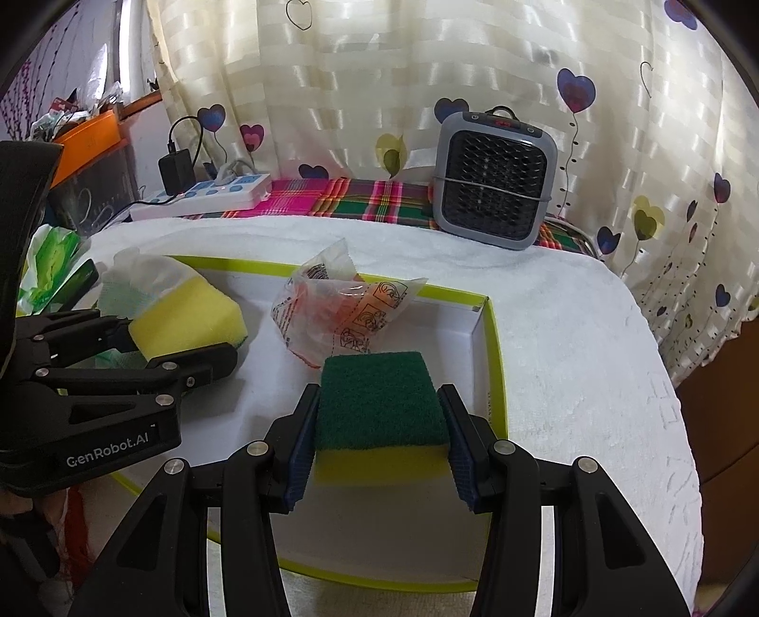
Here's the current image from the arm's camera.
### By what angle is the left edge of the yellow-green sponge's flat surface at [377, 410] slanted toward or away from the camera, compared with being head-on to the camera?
away from the camera by 3°

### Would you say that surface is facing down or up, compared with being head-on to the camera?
up

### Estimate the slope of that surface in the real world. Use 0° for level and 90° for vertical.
14°

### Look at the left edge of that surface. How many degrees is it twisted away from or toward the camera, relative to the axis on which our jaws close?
away from the camera by 3°

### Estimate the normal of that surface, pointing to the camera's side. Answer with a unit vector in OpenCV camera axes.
(-0.04, -0.84, -0.54)

